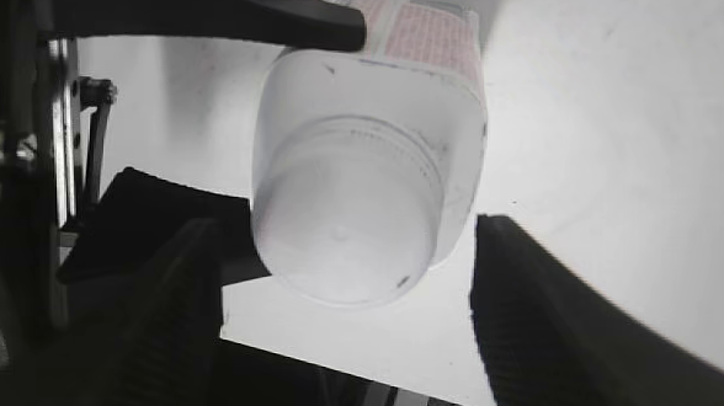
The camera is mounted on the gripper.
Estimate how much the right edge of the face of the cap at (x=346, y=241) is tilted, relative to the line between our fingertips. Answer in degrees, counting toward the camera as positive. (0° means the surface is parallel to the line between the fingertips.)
8
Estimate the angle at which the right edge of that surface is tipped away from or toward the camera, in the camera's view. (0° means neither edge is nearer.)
9 degrees toward
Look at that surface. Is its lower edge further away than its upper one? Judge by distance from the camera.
yes
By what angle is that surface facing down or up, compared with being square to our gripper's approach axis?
1 degree down
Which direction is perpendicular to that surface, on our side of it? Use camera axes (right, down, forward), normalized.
(-0.11, 0.52, -0.84)
